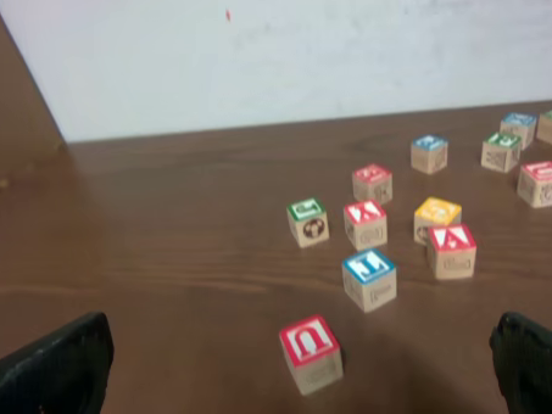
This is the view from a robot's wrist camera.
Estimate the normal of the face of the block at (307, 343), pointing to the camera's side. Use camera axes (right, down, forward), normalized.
[-0.18, -0.81, -0.56]
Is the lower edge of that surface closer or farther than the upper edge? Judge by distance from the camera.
closer
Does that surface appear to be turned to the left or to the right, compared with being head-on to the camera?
to the left
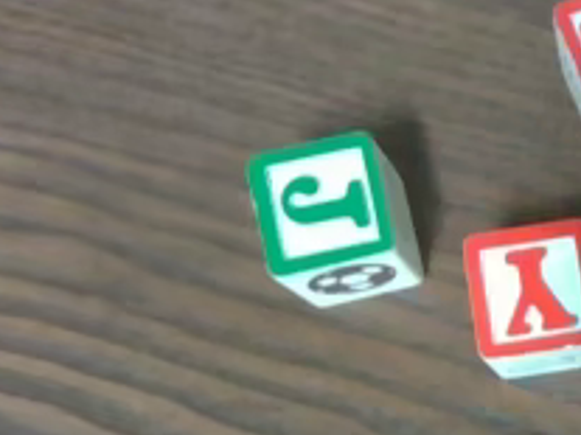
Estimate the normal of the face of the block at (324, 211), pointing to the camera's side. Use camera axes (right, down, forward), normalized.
[-0.36, -0.30, -0.88]
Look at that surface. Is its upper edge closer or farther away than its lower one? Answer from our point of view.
farther away
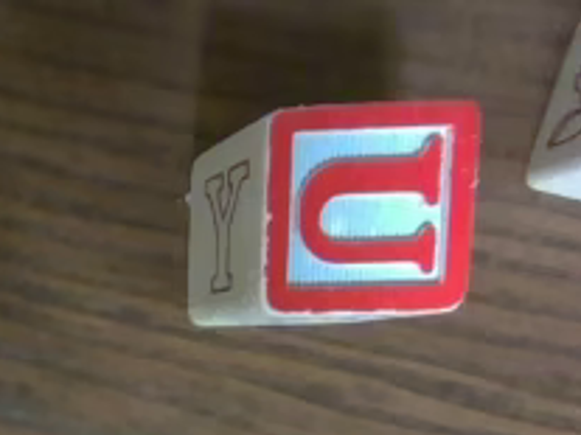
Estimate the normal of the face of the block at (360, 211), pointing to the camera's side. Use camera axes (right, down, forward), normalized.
[0.40, -0.14, -0.91]
